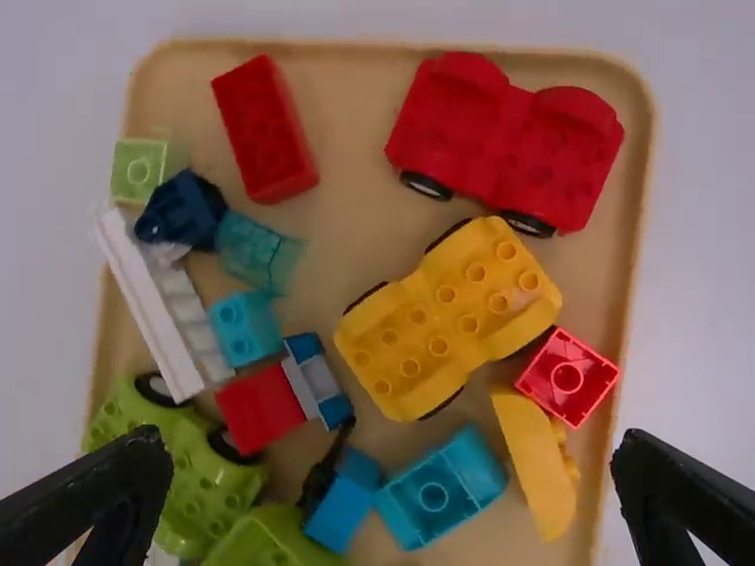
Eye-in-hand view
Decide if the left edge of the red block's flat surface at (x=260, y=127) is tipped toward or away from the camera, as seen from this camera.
Away from the camera
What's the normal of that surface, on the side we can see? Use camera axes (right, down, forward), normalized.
(-0.20, -0.02, -0.98)
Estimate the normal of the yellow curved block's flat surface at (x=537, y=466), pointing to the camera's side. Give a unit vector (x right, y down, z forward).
(-0.22, -0.01, -0.97)
